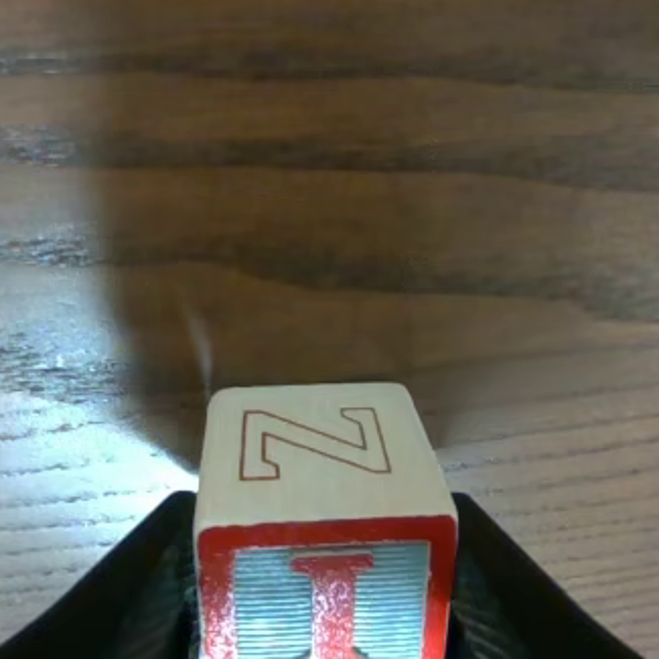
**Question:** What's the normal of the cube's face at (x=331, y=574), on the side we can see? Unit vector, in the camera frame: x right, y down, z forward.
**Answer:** x=0.08, y=0.44, z=-0.90

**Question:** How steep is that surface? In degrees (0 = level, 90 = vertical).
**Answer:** 2°

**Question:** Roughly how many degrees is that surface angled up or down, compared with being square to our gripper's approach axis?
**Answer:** 3° up

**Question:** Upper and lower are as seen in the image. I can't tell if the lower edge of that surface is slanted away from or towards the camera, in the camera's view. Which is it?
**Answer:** away from the camera

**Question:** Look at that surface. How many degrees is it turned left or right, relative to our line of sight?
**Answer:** 7° right

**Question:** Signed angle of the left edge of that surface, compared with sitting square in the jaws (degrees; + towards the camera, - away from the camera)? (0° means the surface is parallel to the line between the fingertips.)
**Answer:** 4

